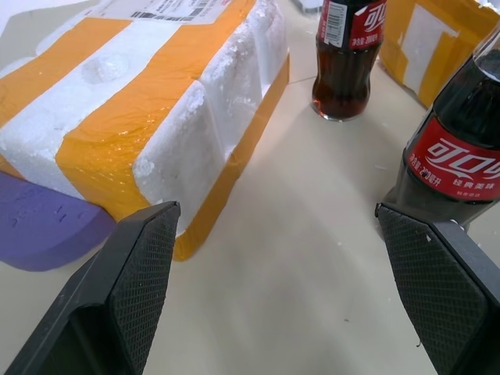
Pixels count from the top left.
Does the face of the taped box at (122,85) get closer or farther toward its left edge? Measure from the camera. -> farther
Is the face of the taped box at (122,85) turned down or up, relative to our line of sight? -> up
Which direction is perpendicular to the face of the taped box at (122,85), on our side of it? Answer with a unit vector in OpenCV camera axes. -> [-0.08, -0.59, -0.80]
